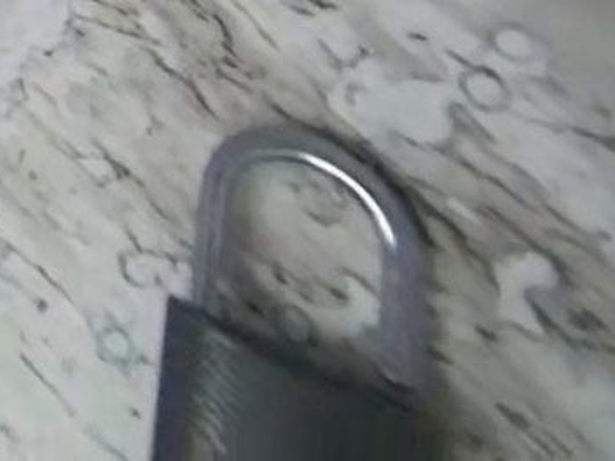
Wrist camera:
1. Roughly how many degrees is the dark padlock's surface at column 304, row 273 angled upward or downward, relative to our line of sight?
0 degrees
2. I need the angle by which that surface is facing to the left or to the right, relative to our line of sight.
Left by 10 degrees
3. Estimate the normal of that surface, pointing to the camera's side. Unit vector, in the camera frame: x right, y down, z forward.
x=-0.17, y=-0.01, z=-0.98
